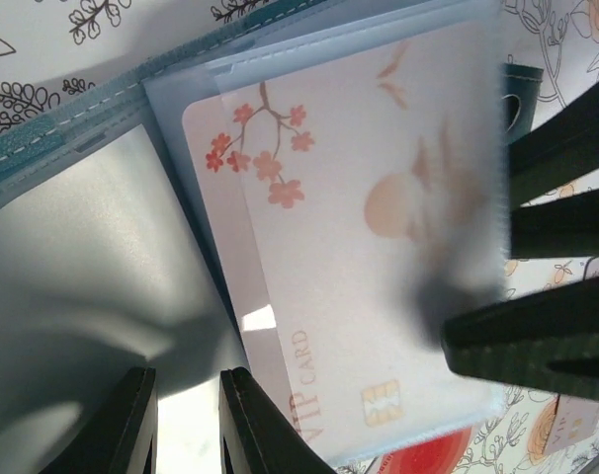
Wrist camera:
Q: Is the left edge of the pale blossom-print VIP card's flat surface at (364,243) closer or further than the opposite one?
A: Closer.
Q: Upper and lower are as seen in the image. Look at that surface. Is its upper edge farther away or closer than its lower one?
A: Closer.
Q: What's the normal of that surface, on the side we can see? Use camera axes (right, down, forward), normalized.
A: [0.37, 0.32, -0.87]
